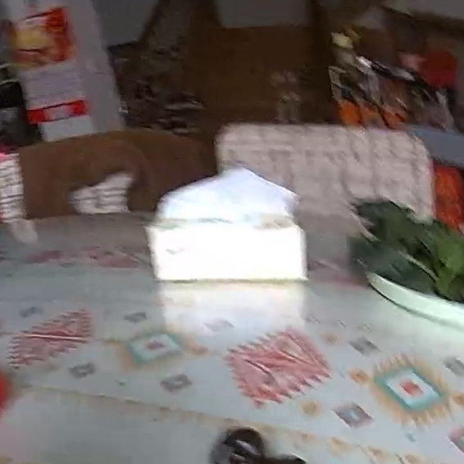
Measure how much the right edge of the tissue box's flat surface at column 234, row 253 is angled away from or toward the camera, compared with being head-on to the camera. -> Away by 1 degree
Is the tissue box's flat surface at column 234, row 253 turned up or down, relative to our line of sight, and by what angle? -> Down by 15 degrees
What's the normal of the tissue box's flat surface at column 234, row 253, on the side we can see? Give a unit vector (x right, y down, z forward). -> (0.02, 0.22, -0.98)
